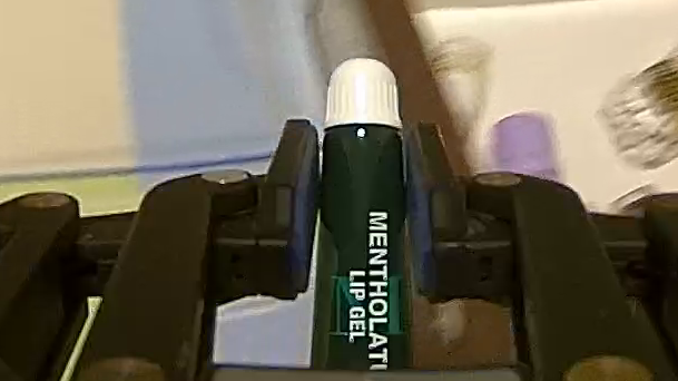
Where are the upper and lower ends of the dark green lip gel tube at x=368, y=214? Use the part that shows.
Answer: x=365, y=57 and x=370, y=370
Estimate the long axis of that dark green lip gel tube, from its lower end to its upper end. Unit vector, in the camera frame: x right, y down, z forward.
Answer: [0.01, -0.80, 0.60]
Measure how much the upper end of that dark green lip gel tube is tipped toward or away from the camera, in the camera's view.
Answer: 37° away
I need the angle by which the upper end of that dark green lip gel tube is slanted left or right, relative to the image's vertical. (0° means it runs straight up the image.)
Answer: 1° left
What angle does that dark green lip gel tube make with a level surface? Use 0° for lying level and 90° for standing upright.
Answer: 6°
